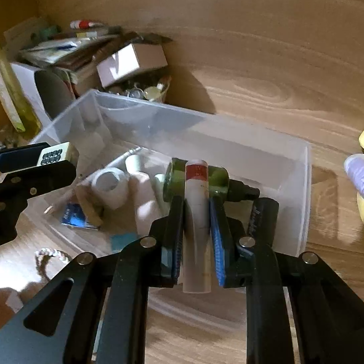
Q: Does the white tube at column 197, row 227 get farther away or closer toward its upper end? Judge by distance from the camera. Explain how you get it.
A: Ends: upper column 197, row 160; lower column 196, row 293
Axis, lower to upper (right, down, forward): x=0.04, y=-0.90, z=0.43
Result: Farther away.
